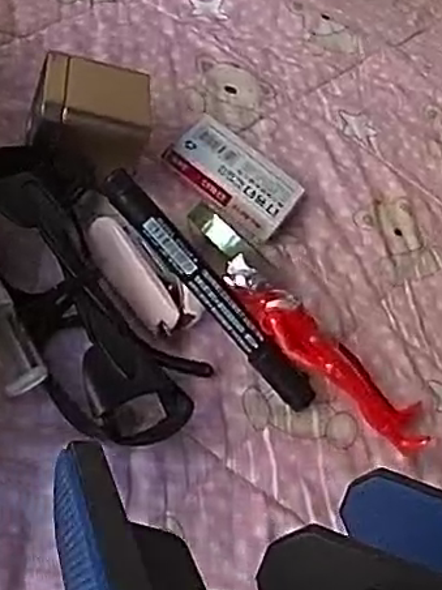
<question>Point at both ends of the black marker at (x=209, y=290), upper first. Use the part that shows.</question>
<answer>(x=107, y=175) and (x=307, y=408)</answer>
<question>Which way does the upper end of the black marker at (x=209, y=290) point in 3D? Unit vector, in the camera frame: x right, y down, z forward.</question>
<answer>[-0.64, -0.73, -0.25]</answer>
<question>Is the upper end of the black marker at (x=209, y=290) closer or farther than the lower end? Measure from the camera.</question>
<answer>Closer</answer>
